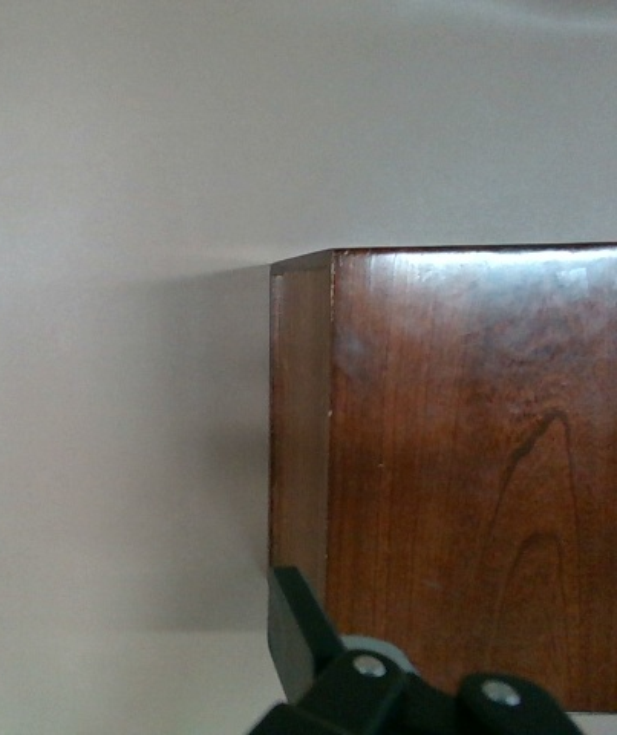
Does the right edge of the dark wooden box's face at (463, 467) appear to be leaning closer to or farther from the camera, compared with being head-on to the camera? Farther.
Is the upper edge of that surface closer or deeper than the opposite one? Closer.
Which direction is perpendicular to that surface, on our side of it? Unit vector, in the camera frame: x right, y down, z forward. [0.25, 0.12, -0.96]
